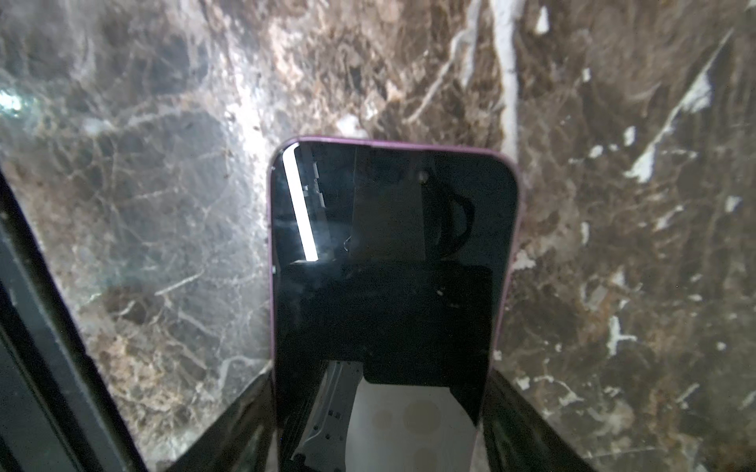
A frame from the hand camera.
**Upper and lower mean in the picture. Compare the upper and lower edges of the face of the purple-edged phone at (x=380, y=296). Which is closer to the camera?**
the upper edge

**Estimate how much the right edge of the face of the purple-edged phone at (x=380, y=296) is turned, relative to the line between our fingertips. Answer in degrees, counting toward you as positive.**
-1

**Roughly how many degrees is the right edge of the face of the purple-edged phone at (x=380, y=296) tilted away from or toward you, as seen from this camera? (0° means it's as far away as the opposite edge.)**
away from me by 2 deg

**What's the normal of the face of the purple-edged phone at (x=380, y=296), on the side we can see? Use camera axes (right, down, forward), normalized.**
(0.03, 0.24, -0.97)

